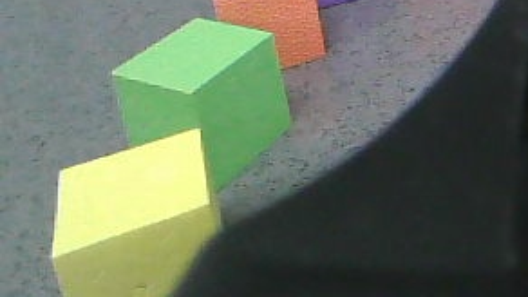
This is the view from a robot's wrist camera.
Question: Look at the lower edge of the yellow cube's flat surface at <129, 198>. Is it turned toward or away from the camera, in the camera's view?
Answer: Toward.

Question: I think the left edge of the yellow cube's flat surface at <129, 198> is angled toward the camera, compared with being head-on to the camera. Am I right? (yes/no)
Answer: No.

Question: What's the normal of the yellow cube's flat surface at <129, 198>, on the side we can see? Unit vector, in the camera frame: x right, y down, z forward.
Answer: (-0.22, -0.80, -0.56)

